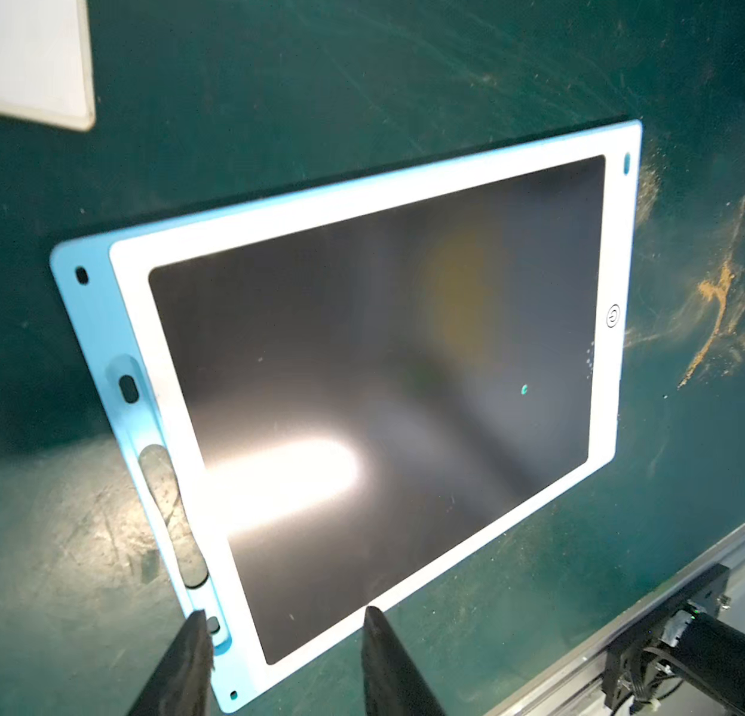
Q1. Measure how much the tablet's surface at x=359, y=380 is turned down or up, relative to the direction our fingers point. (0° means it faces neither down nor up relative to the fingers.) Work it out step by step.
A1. Normal (right, down, forward): (0.59, 0.21, -0.78)
Fingers: (-0.19, -0.41, 0.89)
Result: 11 degrees up

